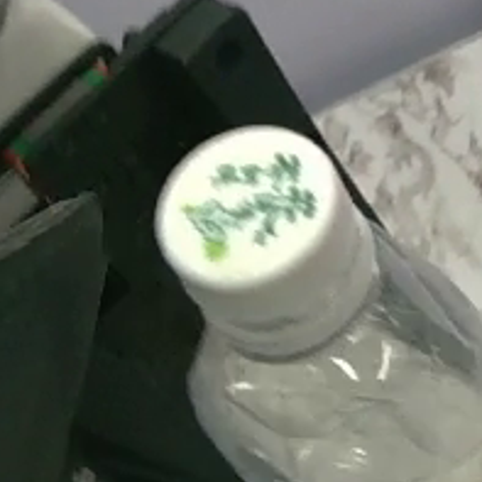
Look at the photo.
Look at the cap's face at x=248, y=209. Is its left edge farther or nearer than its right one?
Farther
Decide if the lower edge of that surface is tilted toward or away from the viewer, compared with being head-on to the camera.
Toward
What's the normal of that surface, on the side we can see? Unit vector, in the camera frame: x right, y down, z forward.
[-0.32, -0.39, -0.86]
